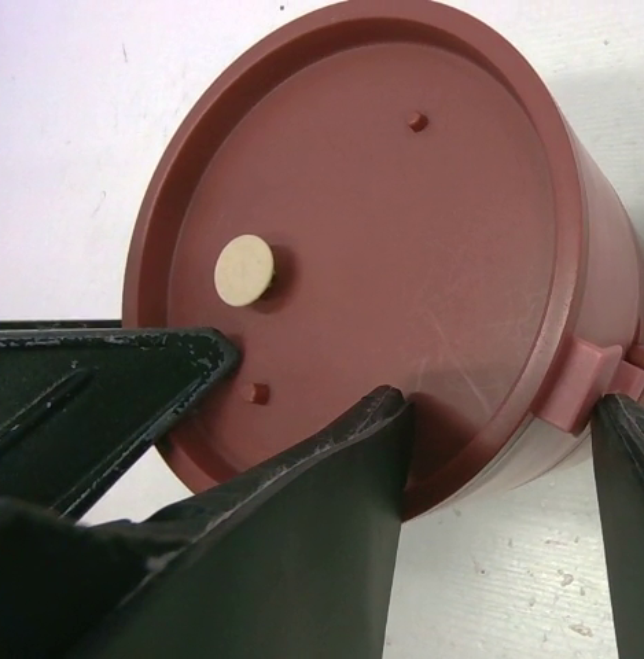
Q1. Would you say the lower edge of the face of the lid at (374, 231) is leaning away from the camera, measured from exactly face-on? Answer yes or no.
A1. No

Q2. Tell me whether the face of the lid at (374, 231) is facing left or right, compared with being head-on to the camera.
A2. Left

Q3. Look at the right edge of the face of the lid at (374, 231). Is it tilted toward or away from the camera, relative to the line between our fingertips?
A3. Toward

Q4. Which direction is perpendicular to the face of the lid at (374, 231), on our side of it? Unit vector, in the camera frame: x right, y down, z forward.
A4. (-0.63, -0.14, -0.76)

